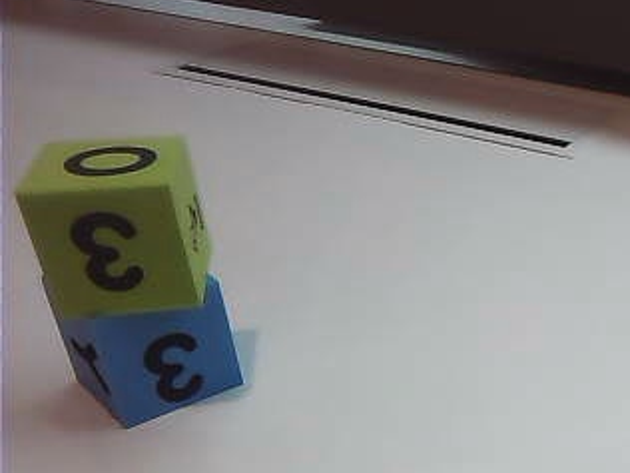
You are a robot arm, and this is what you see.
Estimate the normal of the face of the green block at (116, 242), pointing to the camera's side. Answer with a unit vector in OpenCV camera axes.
[0.09, 0.43, -0.90]

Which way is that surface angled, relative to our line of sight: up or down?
down

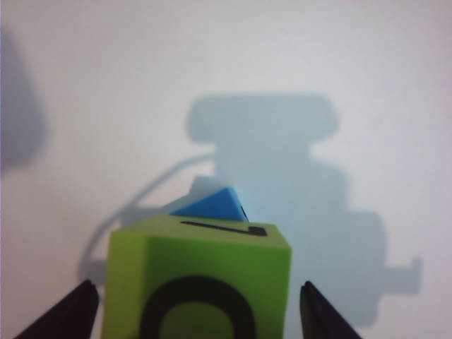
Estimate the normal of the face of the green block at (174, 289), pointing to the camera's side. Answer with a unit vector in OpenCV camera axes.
[-0.09, 0.00, -1.00]

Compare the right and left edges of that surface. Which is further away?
the left edge

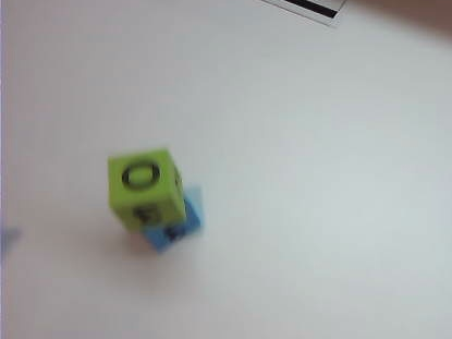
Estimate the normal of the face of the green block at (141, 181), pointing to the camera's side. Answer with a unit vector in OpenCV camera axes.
[-0.18, -0.50, -0.85]

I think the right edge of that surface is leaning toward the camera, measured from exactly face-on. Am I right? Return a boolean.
true

